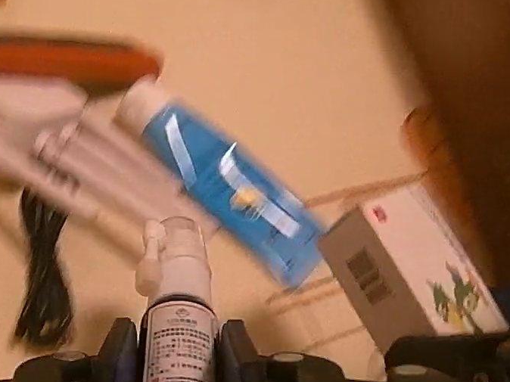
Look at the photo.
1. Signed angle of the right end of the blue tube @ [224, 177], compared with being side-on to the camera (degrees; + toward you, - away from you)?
3
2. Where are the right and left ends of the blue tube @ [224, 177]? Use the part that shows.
[316, 267] and [131, 88]
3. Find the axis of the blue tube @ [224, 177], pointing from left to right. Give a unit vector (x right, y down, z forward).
(0.72, 0.70, 0.00)
